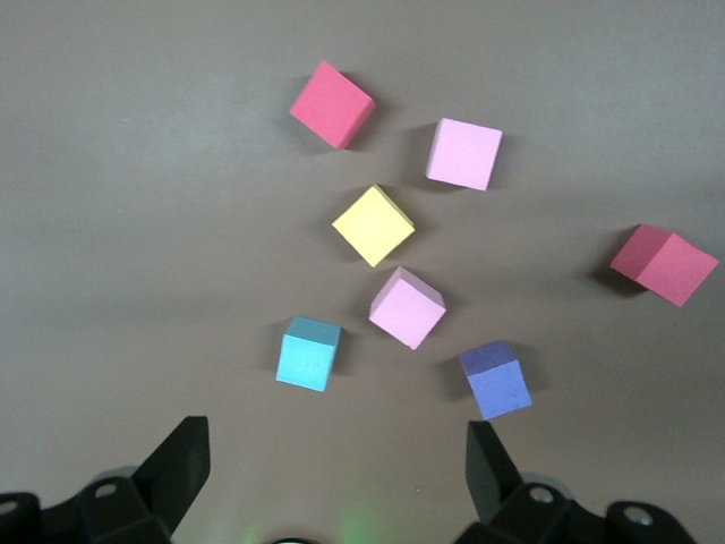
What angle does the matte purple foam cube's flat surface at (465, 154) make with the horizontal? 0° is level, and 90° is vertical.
0 degrees.
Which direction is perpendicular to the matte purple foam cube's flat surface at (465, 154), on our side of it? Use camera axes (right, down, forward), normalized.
[-0.08, 0.25, -0.96]
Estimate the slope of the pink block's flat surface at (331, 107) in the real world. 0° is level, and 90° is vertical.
1 degree.
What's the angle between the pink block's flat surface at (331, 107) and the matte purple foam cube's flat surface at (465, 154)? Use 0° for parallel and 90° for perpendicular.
0 degrees.
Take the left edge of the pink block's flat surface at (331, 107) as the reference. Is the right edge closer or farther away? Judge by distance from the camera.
Closer.
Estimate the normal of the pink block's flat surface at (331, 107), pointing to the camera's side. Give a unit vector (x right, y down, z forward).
[-0.08, 0.26, -0.96]
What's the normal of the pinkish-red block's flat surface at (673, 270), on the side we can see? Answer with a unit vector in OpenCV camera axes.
[-0.06, 0.25, -0.97]
